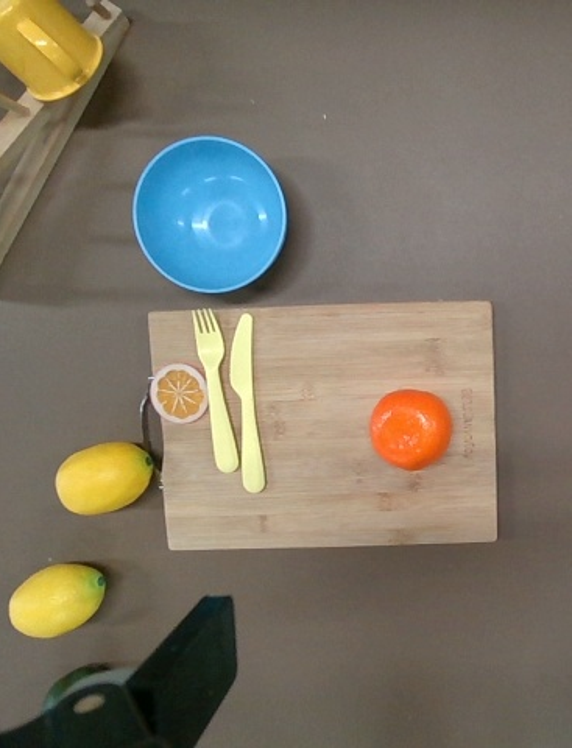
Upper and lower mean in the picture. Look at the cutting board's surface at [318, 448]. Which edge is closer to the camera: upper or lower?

upper

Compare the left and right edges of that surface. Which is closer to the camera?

right

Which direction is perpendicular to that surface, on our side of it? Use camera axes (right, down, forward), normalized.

(-0.27, 0.10, -0.96)

